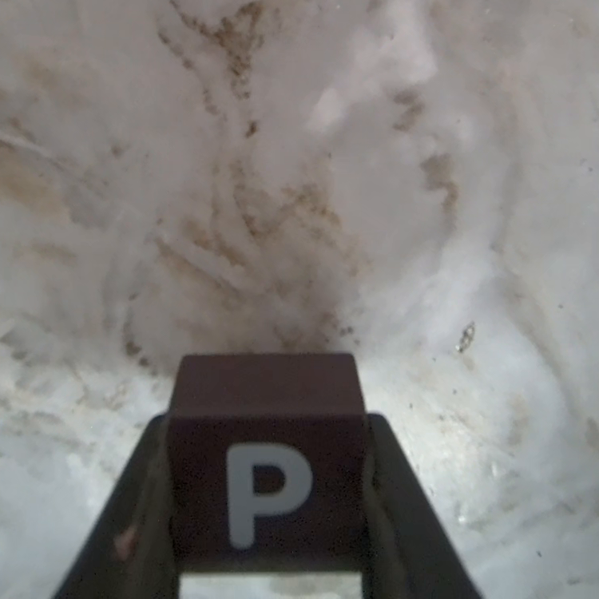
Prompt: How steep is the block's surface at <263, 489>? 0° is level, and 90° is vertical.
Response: 2 degrees.

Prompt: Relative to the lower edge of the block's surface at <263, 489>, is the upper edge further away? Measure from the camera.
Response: No.

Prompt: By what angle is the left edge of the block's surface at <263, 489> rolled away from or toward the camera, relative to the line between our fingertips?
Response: 0 degrees.

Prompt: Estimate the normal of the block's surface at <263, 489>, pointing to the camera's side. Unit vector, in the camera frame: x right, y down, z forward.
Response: [0.05, 0.41, -0.91]

